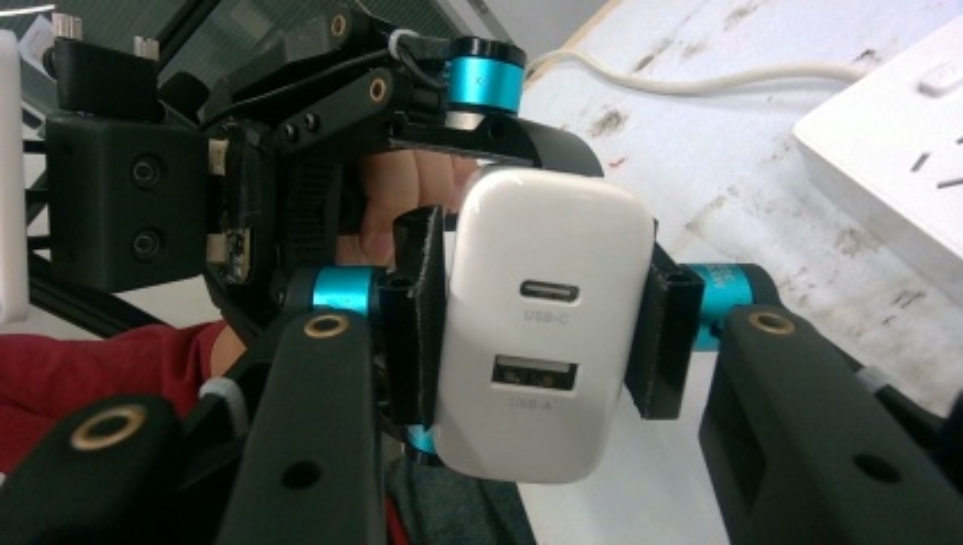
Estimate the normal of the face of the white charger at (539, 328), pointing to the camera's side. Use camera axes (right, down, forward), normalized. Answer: (-0.02, 0.18, -0.98)
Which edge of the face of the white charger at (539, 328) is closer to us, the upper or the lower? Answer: upper
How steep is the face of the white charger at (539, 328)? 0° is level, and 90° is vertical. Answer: 66 degrees
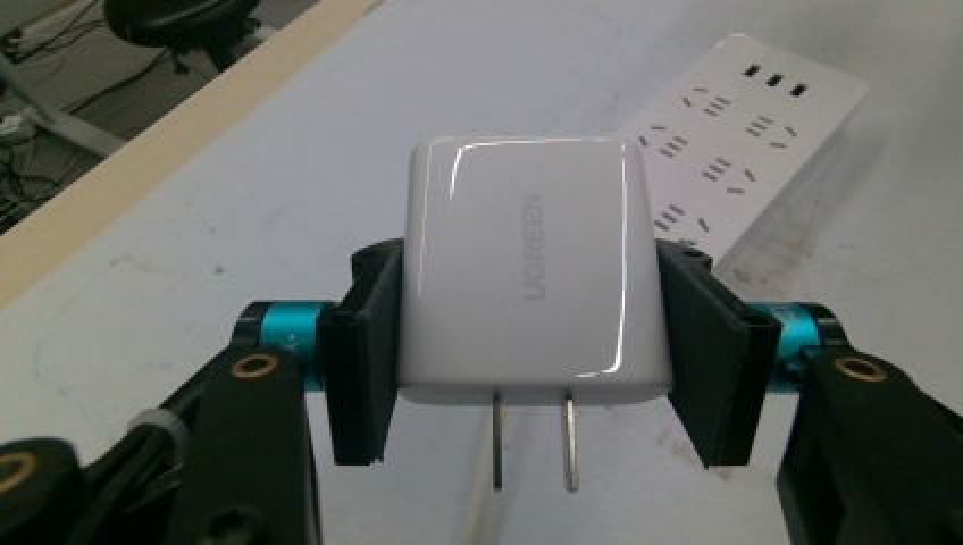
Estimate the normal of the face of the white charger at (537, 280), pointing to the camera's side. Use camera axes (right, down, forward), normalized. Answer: (-0.06, -0.35, -0.93)
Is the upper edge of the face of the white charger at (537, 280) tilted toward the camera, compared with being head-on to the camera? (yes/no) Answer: no
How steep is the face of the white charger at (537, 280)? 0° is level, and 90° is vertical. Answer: 15 degrees
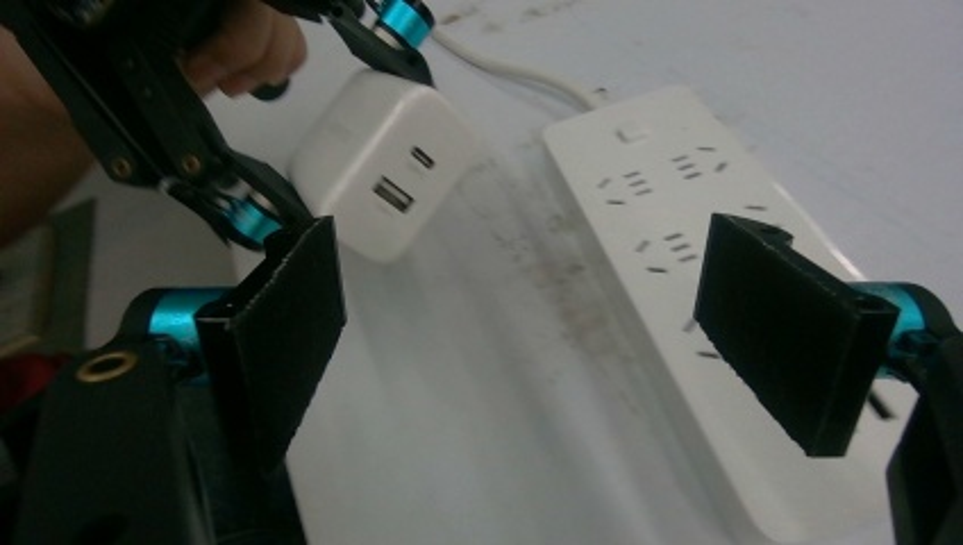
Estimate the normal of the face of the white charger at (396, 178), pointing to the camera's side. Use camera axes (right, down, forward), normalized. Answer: (0.34, 0.39, -0.86)
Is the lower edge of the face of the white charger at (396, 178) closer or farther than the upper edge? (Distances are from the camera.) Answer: farther
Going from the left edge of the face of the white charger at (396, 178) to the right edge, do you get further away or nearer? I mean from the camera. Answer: further away
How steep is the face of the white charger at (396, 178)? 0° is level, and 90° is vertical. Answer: 66 degrees
